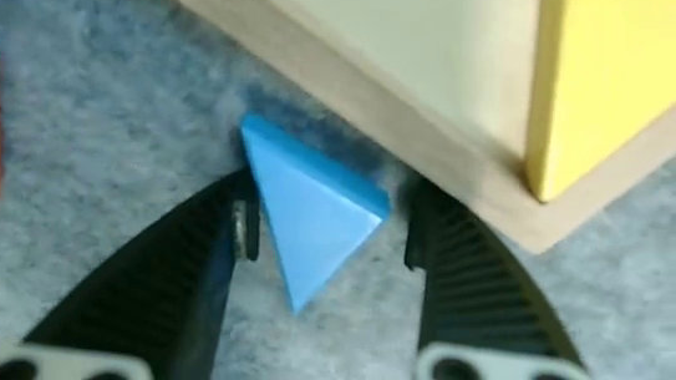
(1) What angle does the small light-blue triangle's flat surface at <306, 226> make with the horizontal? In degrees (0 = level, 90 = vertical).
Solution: 6 degrees
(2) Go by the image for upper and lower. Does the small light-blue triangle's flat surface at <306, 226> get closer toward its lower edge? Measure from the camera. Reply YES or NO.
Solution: NO
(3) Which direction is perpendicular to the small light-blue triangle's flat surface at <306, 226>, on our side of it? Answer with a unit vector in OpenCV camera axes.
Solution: (0.01, 0.55, -0.83)
